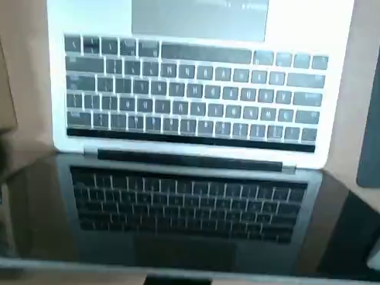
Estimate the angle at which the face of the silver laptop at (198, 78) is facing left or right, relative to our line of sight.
0 degrees

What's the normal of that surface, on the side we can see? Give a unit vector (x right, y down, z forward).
[-0.03, 0.10, -0.99]

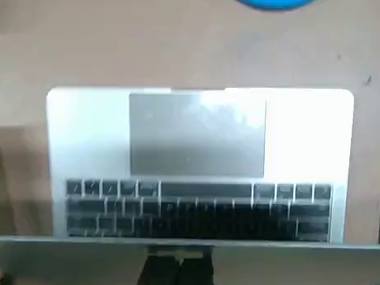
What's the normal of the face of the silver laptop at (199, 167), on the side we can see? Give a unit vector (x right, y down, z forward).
[-0.07, 0.04, -1.00]

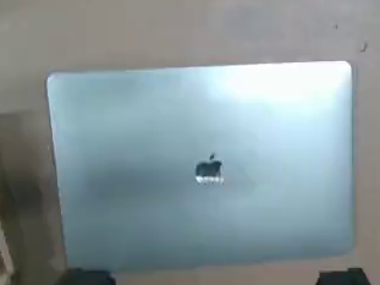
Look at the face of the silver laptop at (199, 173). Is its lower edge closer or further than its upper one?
Further

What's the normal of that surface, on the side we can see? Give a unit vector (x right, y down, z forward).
[-0.02, 0.20, -0.98]

